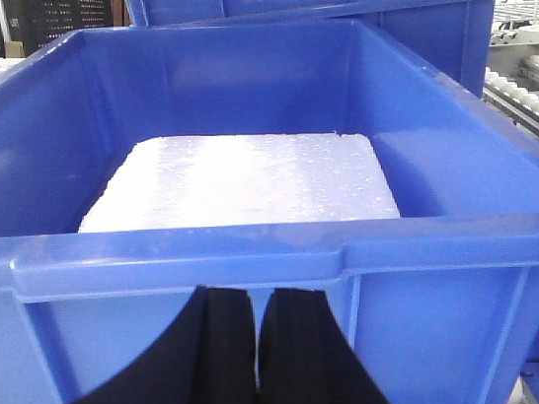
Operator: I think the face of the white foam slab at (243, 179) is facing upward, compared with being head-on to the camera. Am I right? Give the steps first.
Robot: Normal (right, down, forward): [-0.01, -0.88, -0.48]
Result: Yes.
